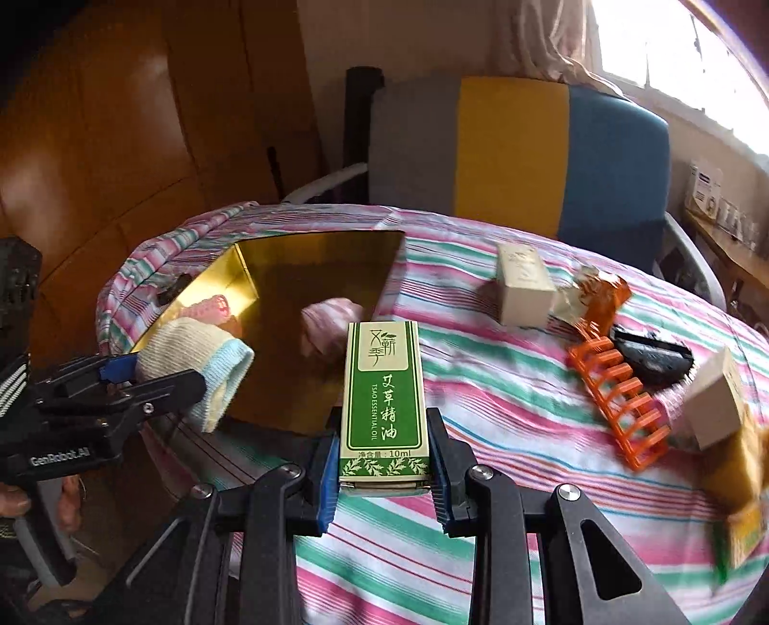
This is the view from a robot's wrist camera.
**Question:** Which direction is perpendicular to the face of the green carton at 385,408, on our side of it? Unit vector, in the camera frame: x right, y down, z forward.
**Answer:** x=-0.05, y=-0.69, z=-0.72

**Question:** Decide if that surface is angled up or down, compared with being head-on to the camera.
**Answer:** up

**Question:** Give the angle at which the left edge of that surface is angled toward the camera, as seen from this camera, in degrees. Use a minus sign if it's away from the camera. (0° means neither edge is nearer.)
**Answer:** -3

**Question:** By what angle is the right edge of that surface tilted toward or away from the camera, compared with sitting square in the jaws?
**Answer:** 3° toward the camera

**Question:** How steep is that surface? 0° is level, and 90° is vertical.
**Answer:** 7°

